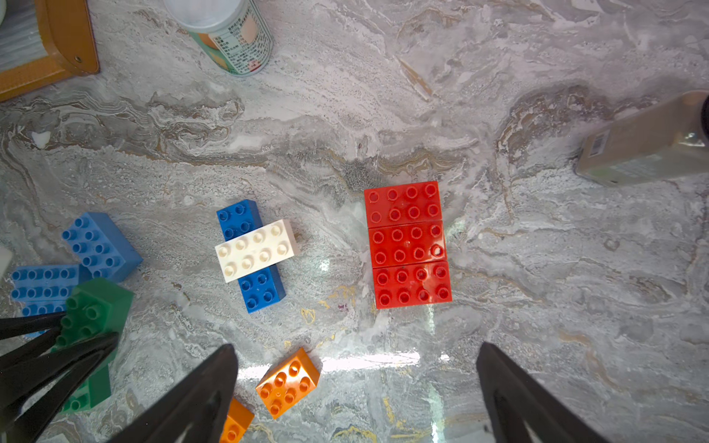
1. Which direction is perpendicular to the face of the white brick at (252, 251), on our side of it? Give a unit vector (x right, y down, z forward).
(-0.04, -0.05, -1.00)
